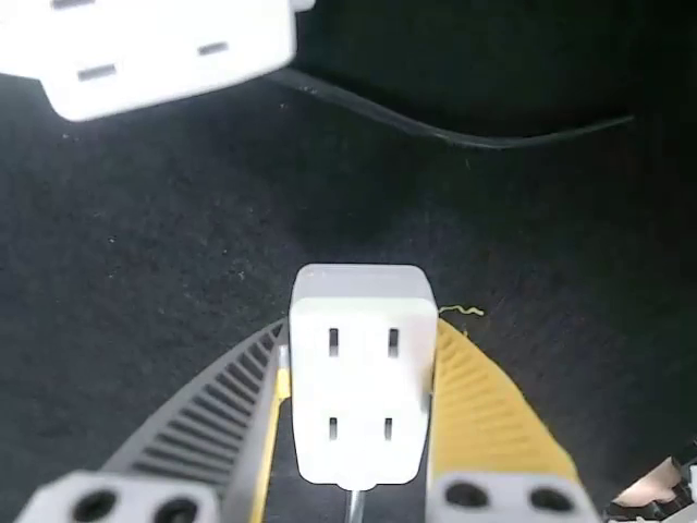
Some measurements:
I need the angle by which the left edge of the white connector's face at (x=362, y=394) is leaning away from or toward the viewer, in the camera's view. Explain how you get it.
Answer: Normal (right, down, forward): (0.05, 0.44, -0.90)
Result: Toward by 5 degrees
